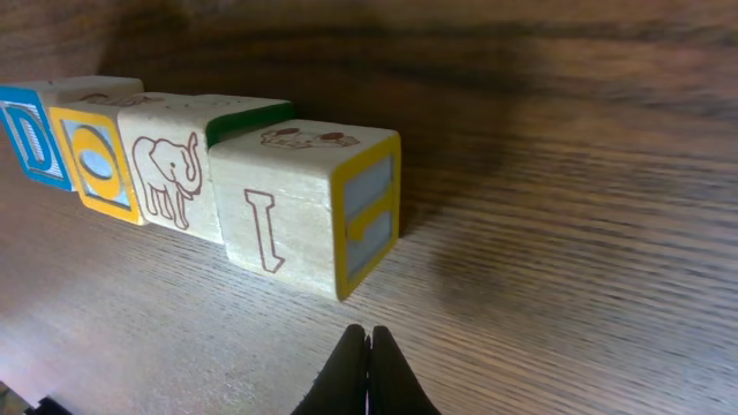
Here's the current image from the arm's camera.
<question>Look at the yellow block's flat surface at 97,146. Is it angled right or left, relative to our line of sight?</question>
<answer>left</answer>
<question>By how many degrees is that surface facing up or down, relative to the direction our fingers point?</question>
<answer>0 degrees</answer>
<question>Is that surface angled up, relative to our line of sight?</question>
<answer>no</answer>
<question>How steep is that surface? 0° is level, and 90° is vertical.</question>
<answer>0 degrees</answer>
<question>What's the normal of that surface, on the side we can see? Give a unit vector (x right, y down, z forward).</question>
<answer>(-0.46, 0.37, -0.80)</answer>
